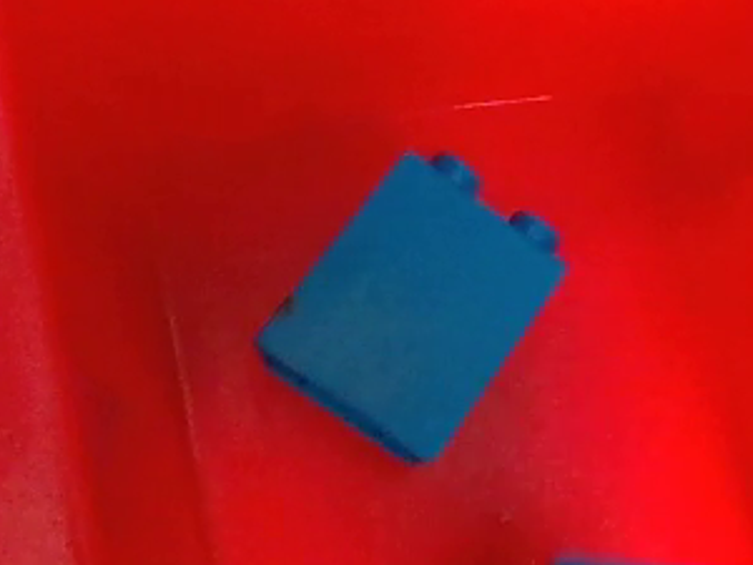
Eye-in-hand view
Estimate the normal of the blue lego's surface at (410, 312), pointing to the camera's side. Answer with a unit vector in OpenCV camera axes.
x=0.06, y=-0.17, z=-0.98
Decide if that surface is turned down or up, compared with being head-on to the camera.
Up
